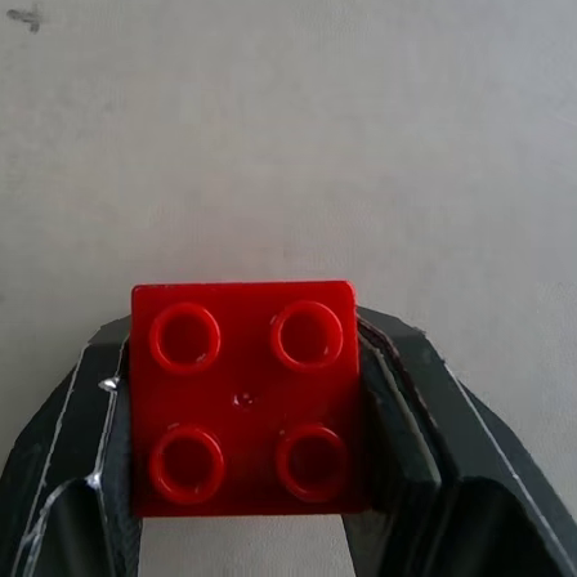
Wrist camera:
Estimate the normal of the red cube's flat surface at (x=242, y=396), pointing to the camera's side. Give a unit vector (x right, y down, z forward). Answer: [0.13, -0.13, -0.98]
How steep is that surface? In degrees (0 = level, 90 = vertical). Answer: 6°
